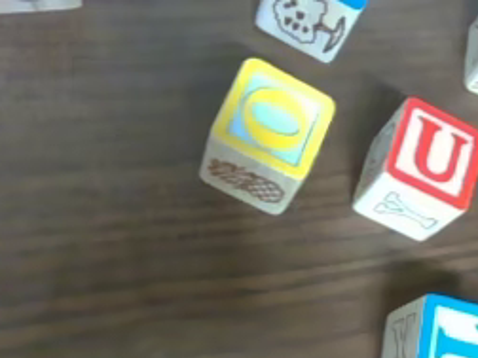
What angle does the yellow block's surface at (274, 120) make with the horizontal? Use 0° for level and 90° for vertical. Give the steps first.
Normal (right, down, forward): x=0.17, y=-0.39, z=-0.90
Up: x=0.17, y=-0.40, z=-0.90
Result: 0 degrees
